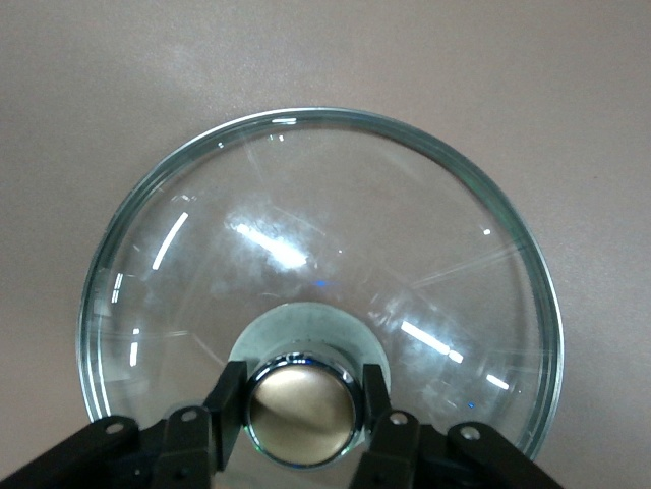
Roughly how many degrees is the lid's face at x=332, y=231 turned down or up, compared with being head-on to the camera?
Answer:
3 degrees down.
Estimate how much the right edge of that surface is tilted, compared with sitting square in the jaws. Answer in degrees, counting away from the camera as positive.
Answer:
-2
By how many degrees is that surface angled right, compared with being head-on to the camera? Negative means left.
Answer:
-1
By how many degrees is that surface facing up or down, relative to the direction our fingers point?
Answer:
0 degrees.
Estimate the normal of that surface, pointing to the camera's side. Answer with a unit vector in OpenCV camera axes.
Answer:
[-0.04, 0.09, -1.00]
